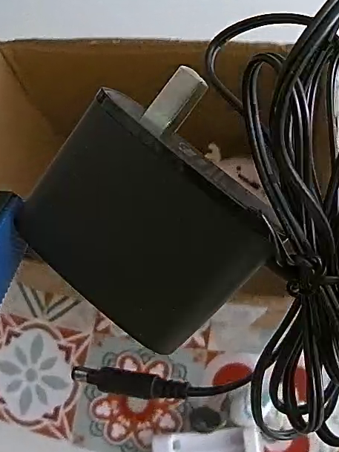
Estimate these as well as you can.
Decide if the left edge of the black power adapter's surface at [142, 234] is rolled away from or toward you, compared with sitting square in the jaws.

Away

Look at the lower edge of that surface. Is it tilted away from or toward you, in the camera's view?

Away

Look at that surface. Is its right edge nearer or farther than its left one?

Nearer

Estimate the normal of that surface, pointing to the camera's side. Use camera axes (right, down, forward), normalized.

[-0.25, 0.29, -0.93]

